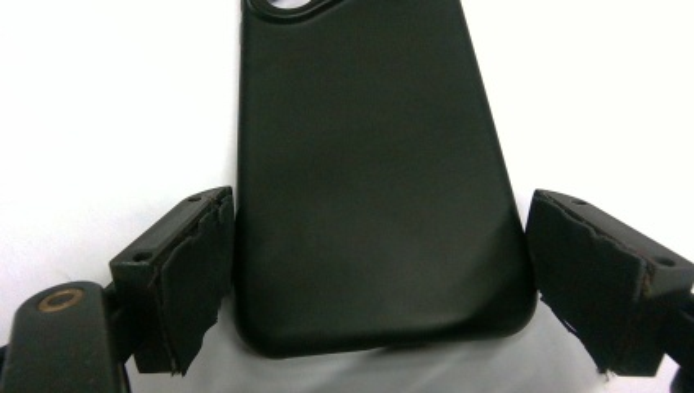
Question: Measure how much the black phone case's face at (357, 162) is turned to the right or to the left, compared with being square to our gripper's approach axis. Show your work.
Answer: Normal (right, down, forward): [0.02, -0.35, -0.93]
Fingers: [0.00, -0.30, 0.95]
Result: To the right by 2 degrees.

